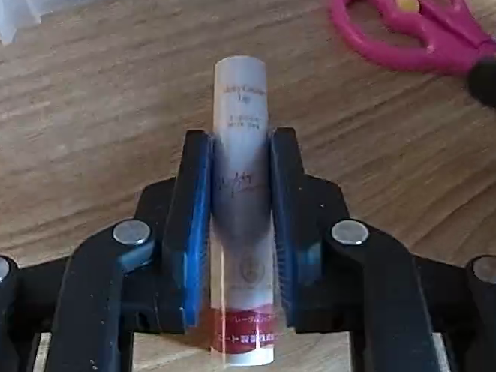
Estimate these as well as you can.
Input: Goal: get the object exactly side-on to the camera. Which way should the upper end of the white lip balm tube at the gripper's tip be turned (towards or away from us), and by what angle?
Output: Turn it 4 degrees towards us
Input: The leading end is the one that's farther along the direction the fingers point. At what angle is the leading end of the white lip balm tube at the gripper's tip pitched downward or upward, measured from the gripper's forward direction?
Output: 48 degrees up
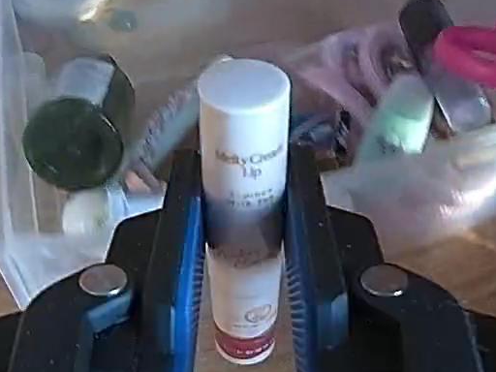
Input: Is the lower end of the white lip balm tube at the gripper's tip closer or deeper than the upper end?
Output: Deeper
